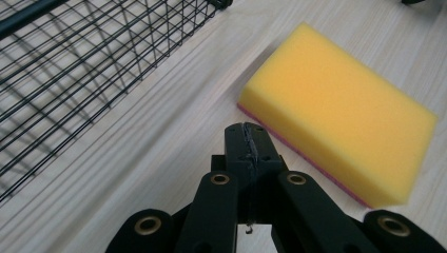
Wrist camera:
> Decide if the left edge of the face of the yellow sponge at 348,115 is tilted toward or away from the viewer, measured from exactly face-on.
Toward the viewer
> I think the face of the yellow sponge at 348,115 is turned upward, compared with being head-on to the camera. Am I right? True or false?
True
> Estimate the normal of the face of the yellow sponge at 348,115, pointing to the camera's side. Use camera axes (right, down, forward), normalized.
x=0.14, y=-0.36, z=-0.92
